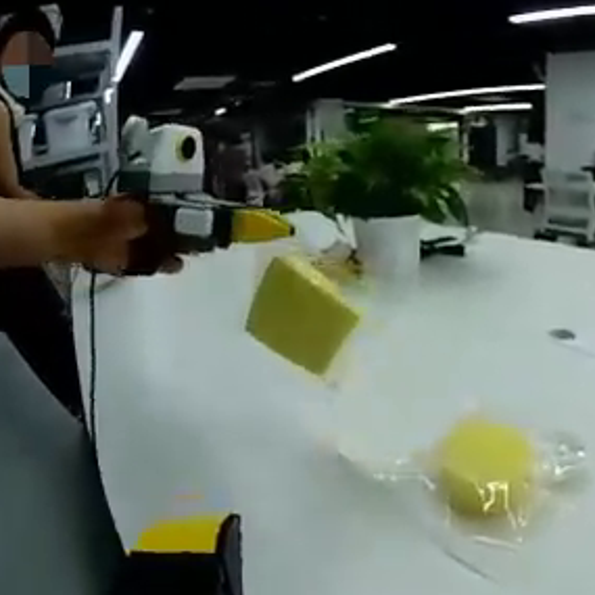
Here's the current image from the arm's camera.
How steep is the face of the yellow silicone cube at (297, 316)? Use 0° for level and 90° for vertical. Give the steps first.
Normal (right, down, forward): x=-0.40, y=0.26, z=-0.88
Up: x=-0.14, y=-0.95, z=-0.30
Result: 86 deg

